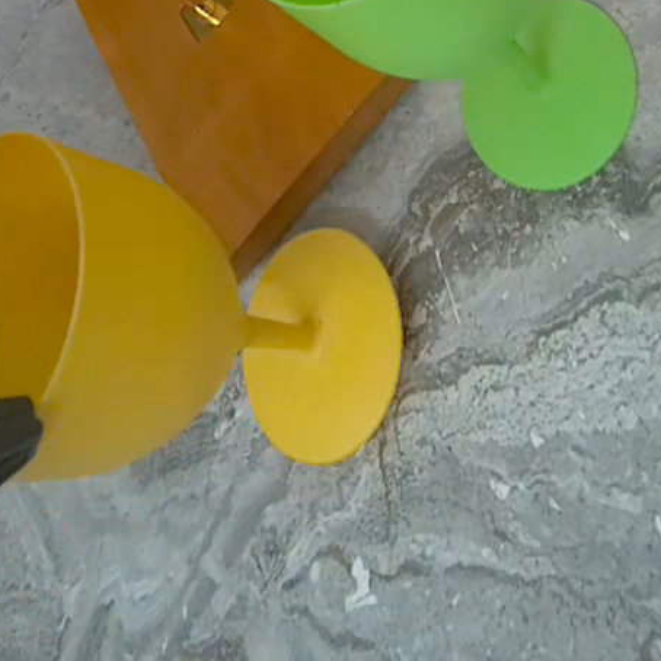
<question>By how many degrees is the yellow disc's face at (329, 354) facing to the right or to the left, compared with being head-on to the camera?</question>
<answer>34° left</answer>
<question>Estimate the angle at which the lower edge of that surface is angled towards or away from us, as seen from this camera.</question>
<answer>12° towards</answer>
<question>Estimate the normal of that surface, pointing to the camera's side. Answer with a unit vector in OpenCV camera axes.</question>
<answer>[-0.54, -0.19, -0.82]</answer>
